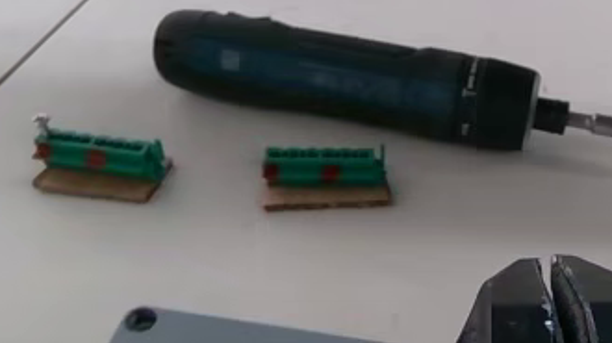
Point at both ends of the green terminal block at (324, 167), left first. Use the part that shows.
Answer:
(262, 169) and (384, 166)
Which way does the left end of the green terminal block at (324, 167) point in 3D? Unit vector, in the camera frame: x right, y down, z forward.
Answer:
[-1.00, 0.03, 0.00]
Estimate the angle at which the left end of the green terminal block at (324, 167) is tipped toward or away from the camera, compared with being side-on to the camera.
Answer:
2° toward
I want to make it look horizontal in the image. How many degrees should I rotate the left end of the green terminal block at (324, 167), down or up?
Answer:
turn it 1° up
